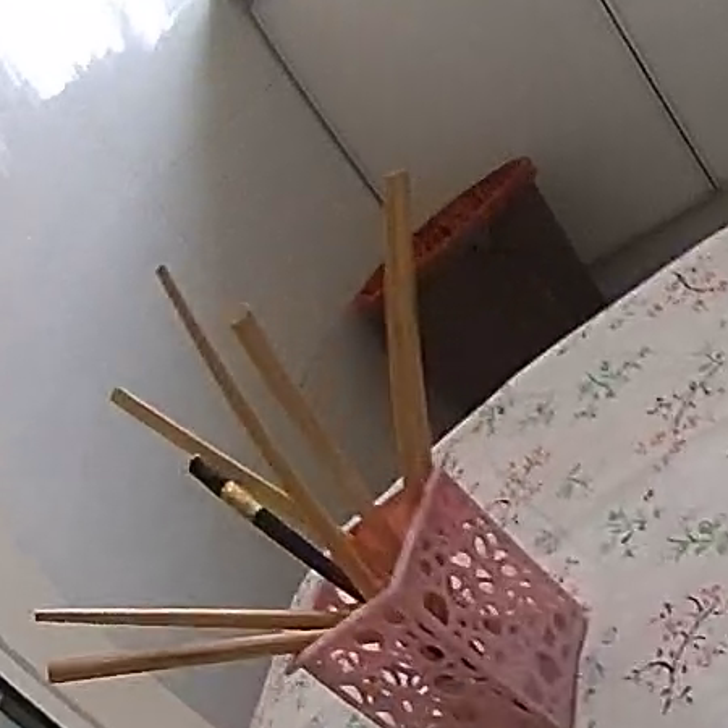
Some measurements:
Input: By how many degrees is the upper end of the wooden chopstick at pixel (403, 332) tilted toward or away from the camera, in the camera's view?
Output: away from the camera by 6 degrees
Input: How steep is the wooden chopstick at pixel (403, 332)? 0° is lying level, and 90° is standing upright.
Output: 50 degrees
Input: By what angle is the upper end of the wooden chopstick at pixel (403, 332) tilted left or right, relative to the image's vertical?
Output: left by 4 degrees
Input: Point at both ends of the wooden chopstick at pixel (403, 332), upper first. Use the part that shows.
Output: (397, 170) and (421, 493)
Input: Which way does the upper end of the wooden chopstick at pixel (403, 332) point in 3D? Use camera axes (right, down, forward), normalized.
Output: [-0.15, -0.99, 0.09]
